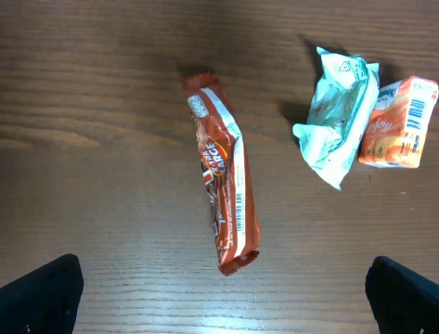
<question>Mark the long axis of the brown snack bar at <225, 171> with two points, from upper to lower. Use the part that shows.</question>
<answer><205, 73> and <245, 270></answer>
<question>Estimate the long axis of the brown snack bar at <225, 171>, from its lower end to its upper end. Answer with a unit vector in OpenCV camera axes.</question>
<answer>(-0.20, -0.98, 0.05)</answer>
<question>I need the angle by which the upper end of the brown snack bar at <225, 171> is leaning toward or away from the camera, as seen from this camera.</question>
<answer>Away by 2°</answer>
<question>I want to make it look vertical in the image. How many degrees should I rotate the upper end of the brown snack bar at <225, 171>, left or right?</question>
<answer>Turn it right by 12°</answer>
